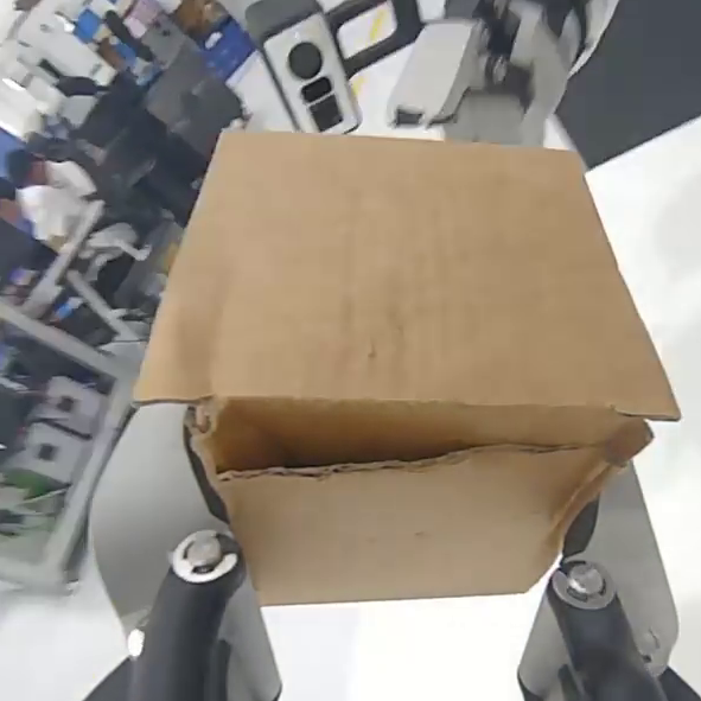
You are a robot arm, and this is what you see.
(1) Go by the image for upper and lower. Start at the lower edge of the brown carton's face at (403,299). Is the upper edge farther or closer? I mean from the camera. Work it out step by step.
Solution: Normal (right, down, forward): [-0.01, -0.69, -0.73]
Result: farther
